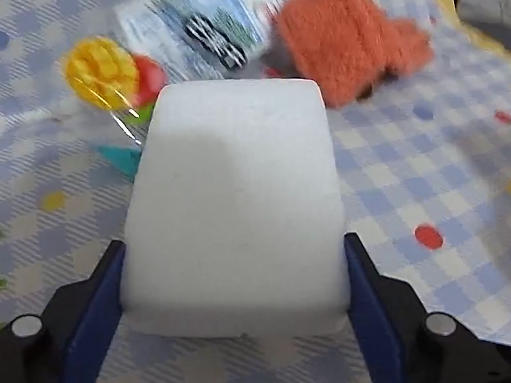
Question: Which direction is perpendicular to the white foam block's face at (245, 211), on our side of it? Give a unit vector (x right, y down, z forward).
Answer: [0.04, -0.62, -0.78]

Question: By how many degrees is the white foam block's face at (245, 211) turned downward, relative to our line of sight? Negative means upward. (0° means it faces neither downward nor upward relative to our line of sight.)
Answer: -36

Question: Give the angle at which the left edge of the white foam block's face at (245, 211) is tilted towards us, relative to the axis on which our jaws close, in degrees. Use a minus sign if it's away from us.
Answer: -1

